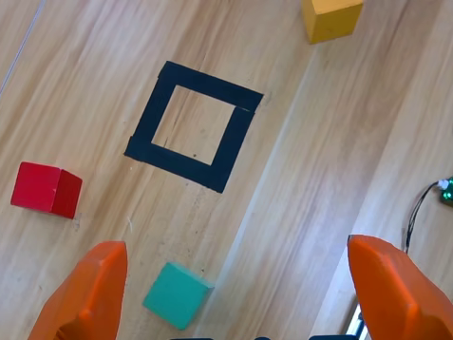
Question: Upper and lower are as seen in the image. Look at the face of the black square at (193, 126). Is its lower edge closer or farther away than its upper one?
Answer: Closer

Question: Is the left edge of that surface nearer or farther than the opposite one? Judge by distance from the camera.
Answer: Farther

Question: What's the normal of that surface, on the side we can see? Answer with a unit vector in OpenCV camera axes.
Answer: x=-0.09, y=-0.27, z=-0.96

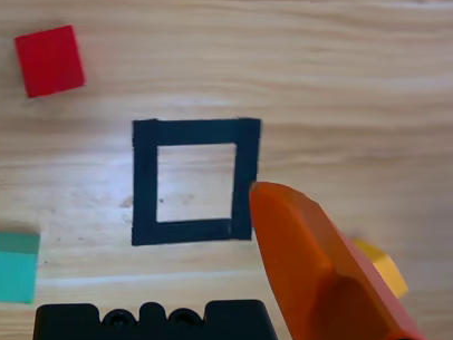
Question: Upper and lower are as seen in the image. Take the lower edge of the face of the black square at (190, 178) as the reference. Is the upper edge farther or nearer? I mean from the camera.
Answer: Nearer

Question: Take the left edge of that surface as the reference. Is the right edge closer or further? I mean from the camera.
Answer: Further

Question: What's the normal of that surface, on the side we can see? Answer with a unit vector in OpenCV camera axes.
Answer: x=0.34, y=0.22, z=-0.92

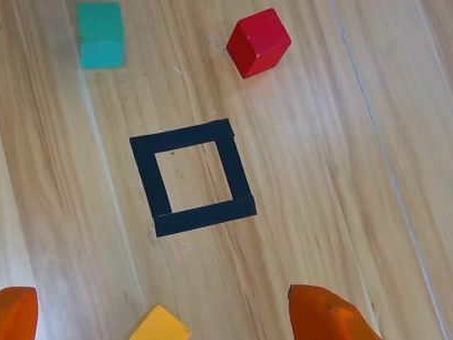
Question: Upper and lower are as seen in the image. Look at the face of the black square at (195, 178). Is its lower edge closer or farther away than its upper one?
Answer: Closer

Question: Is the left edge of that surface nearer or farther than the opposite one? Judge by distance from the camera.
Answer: Nearer

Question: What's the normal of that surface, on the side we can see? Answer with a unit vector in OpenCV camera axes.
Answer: x=0.28, y=-0.36, z=-0.89

